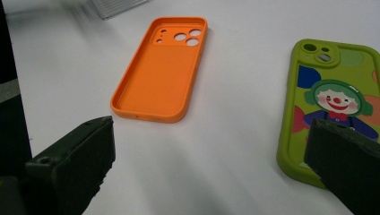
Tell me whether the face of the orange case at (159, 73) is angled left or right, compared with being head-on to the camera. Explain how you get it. Normal (right, down, forward): x=-0.12, y=-0.57, z=-0.81
Result: Left.
